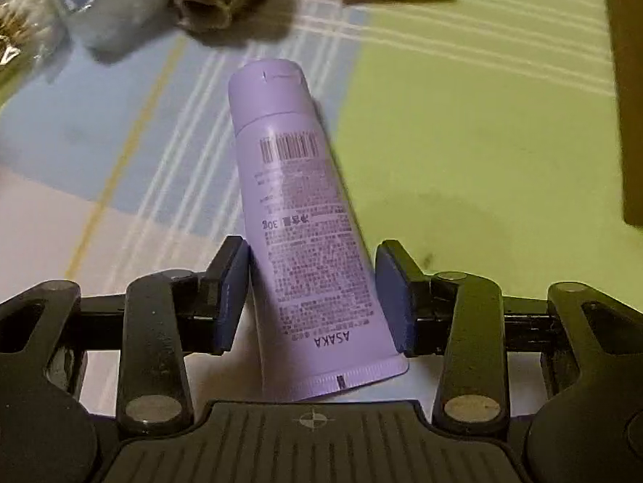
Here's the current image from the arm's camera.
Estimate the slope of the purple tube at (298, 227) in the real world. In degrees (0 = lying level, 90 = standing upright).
0°
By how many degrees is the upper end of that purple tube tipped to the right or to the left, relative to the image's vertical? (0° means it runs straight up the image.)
To the left by 12°
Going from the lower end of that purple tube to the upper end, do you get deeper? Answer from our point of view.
Yes
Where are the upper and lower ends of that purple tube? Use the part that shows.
(263, 59) and (335, 392)
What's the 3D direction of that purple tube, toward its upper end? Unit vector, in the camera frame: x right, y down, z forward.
[-0.21, -0.93, 0.30]
